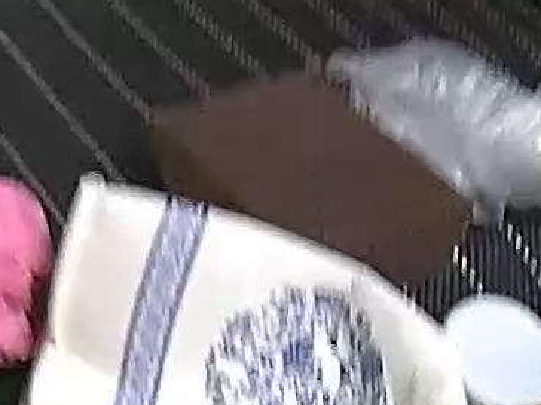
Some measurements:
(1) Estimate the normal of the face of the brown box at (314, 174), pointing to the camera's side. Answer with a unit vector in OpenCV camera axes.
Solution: (0.07, -0.75, -0.65)
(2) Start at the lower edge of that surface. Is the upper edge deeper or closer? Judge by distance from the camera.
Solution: Deeper.
